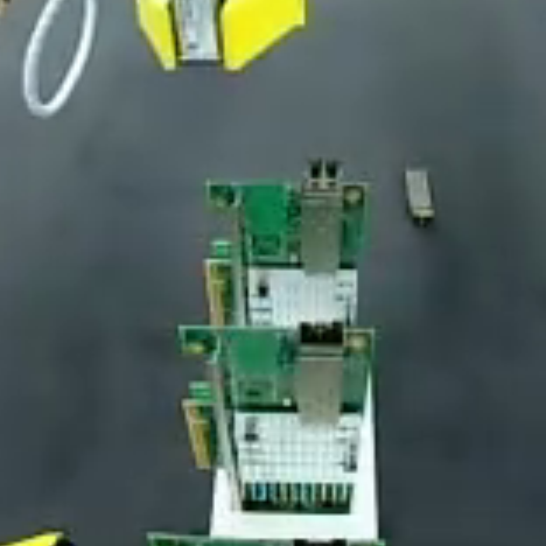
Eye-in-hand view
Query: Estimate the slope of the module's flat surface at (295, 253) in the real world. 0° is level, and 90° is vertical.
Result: 90 degrees
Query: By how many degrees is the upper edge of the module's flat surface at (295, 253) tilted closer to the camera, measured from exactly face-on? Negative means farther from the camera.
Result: 45
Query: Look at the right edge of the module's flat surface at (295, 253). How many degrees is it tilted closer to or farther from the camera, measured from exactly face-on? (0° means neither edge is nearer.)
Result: 7 degrees closer
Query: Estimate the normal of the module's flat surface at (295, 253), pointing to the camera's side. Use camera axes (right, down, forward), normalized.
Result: x=-0.10, y=0.72, z=-0.69
